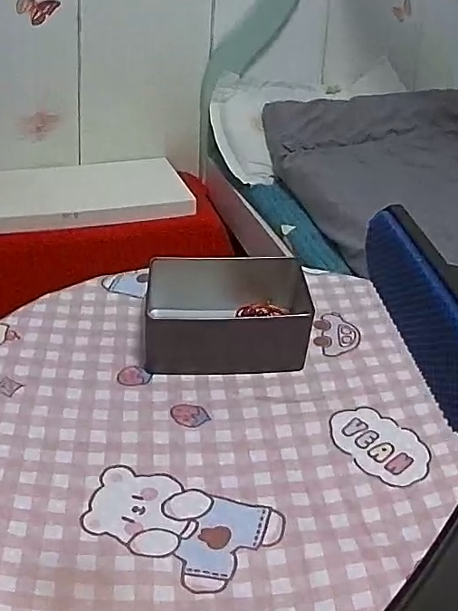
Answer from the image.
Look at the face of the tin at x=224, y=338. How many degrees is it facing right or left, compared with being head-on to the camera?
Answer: 5 degrees right
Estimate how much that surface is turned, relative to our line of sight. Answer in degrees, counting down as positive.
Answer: 41
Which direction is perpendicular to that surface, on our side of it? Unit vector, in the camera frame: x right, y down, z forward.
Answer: [0.08, 0.61, -0.79]
